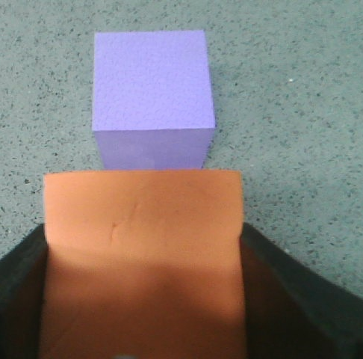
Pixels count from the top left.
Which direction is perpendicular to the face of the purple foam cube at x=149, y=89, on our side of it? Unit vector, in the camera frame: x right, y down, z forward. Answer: [0.07, -0.35, -0.93]
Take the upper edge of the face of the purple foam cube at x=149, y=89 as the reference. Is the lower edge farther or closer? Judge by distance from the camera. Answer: Closer
